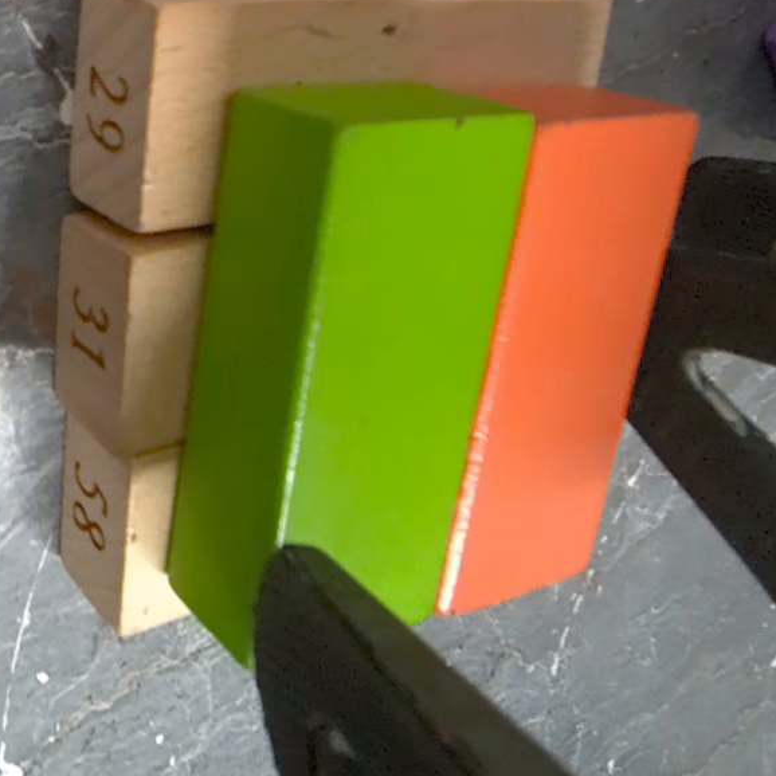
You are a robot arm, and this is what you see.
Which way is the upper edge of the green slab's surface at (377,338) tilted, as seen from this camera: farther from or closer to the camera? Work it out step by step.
Normal (right, down, forward): (0.73, 0.42, -0.55)
Result: Closer.

